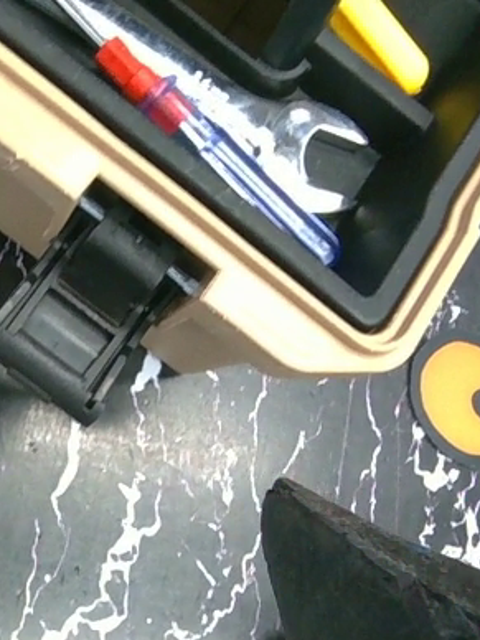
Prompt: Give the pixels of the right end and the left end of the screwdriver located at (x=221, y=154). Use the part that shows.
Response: (x=338, y=260) and (x=101, y=47)

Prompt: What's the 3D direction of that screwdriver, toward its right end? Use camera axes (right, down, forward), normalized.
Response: x=0.73, y=0.67, z=0.13

